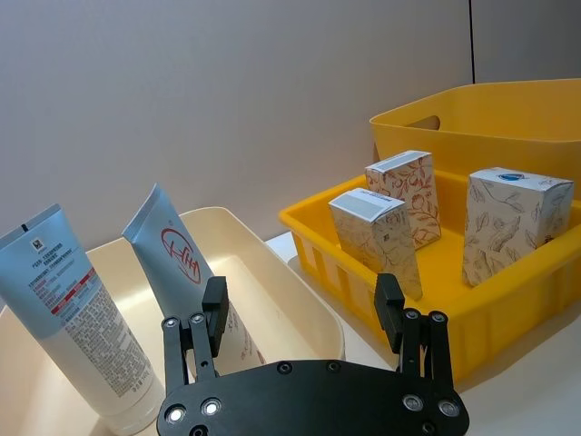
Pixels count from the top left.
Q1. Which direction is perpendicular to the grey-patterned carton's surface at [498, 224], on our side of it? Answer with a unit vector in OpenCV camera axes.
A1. (-0.89, 0.32, -0.33)

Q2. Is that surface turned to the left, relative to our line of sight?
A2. Yes

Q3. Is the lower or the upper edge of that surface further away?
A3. Lower

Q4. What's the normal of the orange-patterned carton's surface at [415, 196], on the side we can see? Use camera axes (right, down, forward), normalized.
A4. (0.37, 0.24, -0.90)

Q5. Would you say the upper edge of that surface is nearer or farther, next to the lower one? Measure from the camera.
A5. Nearer

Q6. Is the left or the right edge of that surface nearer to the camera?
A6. Left

